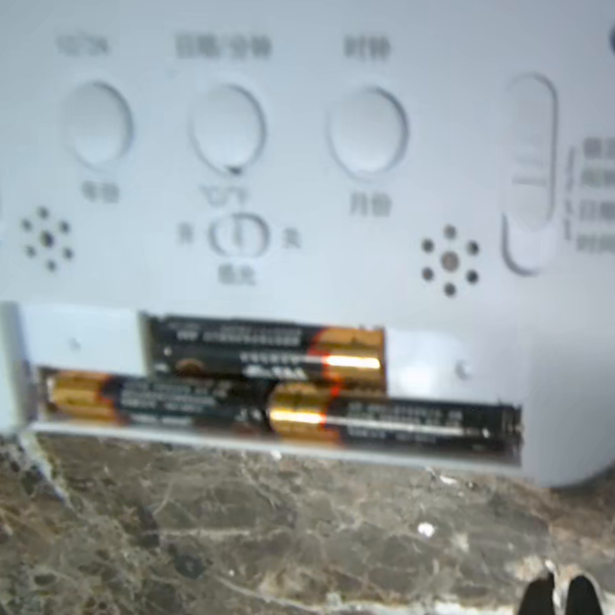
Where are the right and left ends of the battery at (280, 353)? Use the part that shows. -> (388, 364) and (145, 339)
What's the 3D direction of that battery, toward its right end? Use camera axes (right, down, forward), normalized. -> x=0.85, y=0.08, z=-0.53
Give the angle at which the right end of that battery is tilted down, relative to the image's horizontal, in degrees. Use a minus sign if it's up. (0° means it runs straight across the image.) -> 6
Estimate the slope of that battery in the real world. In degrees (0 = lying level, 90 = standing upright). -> 1 deg
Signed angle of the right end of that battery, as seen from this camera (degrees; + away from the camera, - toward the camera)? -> -35
